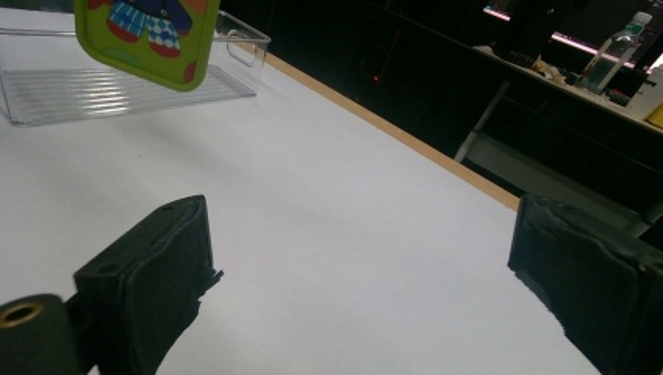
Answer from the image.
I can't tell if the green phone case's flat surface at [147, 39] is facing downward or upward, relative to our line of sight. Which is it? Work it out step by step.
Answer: Normal (right, down, forward): x=0.00, y=0.60, z=-0.80
Result: down
